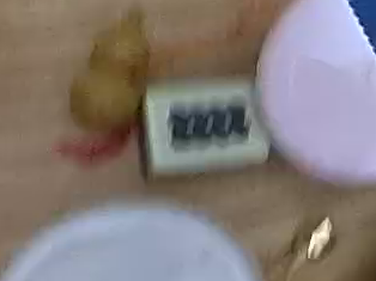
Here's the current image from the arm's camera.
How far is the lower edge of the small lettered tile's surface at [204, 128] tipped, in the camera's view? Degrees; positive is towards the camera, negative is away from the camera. 16
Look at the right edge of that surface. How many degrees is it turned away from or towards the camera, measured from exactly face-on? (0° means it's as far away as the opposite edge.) away from the camera by 16°
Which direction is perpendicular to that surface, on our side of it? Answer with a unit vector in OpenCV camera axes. x=0.24, y=-0.24, z=-0.94
